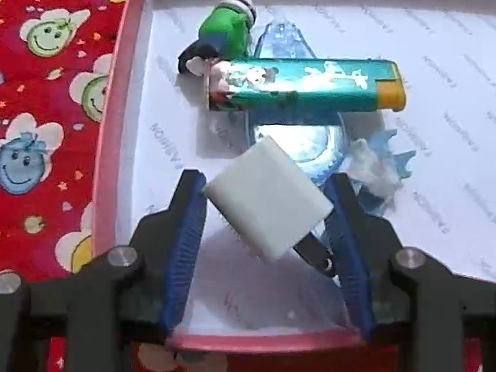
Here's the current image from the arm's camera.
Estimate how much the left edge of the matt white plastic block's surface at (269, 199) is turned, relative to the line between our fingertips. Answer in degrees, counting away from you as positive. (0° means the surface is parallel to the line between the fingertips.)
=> -1
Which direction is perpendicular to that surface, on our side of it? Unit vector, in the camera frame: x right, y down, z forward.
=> x=0.00, y=-0.10, z=-0.99
